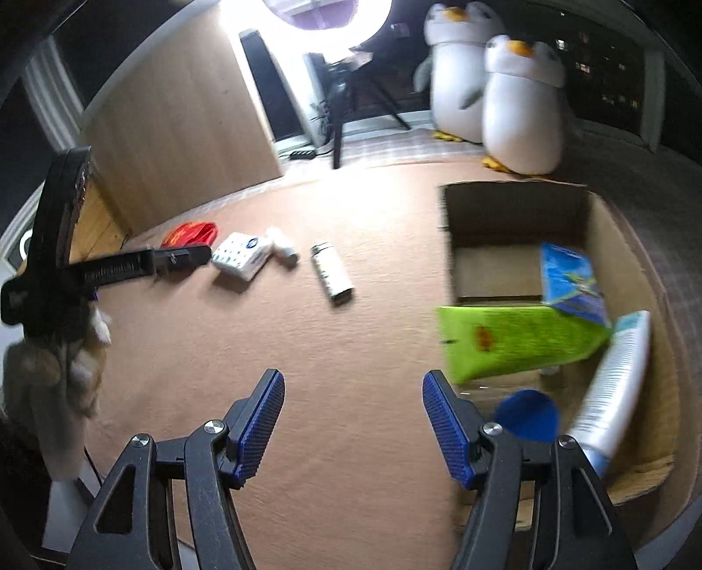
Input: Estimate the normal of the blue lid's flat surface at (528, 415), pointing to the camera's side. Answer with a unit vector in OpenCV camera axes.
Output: [-0.21, -0.56, -0.80]
